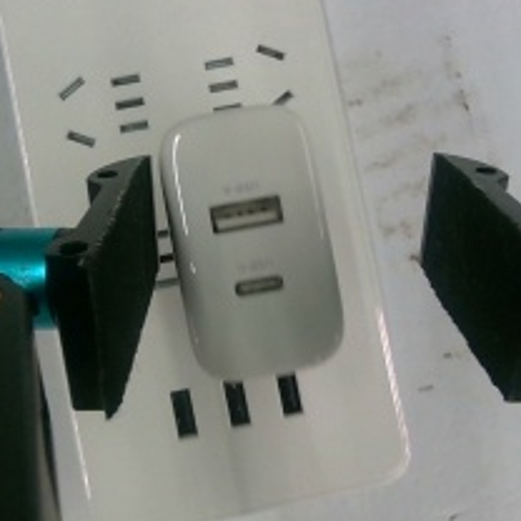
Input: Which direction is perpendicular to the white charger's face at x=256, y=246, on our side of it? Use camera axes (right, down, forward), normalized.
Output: (0.07, 0.04, -1.00)
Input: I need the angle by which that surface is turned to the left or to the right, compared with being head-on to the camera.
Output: right by 4 degrees
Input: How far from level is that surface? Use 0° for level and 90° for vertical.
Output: 2 degrees
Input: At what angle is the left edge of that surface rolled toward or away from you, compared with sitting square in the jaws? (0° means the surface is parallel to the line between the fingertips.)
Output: toward by 2 degrees
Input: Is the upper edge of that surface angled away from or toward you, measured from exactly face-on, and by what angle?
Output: toward by 1 degree
